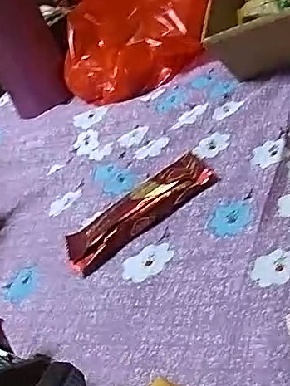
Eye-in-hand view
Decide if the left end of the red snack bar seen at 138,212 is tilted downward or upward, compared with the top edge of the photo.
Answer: Down
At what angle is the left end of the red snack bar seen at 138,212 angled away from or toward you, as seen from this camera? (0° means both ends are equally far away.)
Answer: Away by 6°
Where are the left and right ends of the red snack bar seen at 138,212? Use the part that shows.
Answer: 69,263 and 207,162
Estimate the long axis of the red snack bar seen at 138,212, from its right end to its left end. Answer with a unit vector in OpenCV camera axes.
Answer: (-0.81, 0.58, 0.07)
